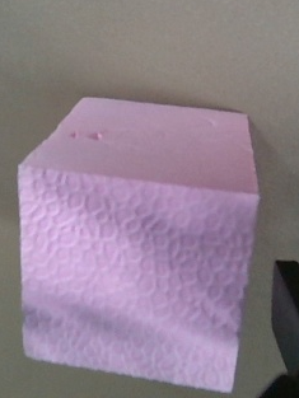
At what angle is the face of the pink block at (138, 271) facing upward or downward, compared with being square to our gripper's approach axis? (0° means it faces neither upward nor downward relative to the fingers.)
9° down
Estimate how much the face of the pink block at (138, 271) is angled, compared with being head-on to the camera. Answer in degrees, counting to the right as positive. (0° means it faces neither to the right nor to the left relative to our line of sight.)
-11
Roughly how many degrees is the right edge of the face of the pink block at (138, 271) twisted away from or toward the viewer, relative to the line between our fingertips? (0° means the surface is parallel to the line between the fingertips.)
7° toward
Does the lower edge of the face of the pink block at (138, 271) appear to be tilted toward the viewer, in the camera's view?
no
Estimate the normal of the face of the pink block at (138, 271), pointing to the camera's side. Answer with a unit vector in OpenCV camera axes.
(-0.14, 0.43, -0.89)
